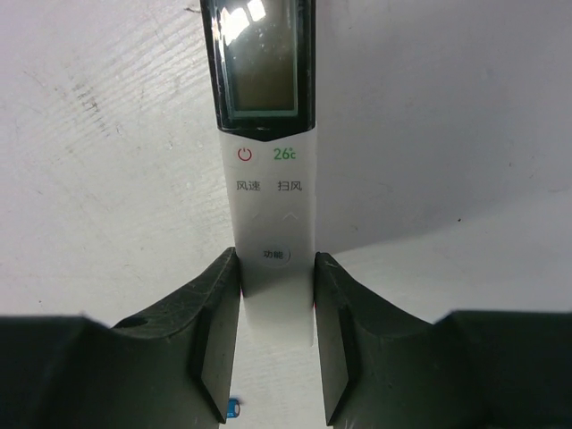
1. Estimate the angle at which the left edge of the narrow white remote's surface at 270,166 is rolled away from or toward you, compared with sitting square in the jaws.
6° away.
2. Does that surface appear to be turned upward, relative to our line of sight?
No.
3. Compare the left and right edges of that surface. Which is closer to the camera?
Right.
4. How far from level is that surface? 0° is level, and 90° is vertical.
2°.
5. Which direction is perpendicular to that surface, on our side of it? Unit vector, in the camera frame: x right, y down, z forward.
(-0.09, 0.54, -0.84)
